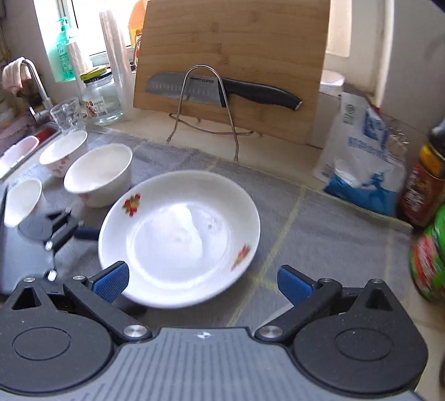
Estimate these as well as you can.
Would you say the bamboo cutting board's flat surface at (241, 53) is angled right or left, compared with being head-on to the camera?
left
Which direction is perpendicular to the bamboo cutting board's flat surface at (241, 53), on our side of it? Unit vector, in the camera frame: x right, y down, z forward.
[-0.51, 0.32, -0.80]
